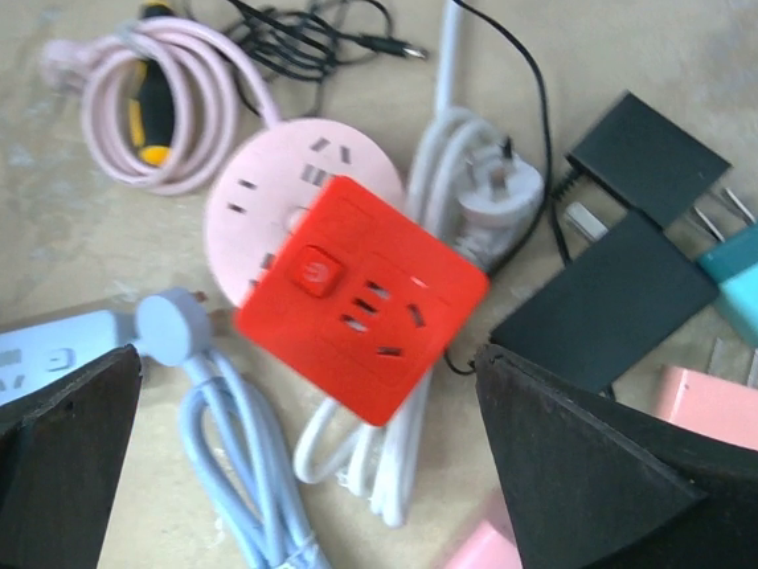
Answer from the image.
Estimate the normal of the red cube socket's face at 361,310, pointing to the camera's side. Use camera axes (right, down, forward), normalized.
x=0.03, y=0.08, z=-1.00
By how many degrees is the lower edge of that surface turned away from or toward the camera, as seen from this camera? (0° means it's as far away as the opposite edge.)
7° away.
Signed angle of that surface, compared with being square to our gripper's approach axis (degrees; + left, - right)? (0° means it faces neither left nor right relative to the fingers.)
7
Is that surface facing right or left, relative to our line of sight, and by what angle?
0°.
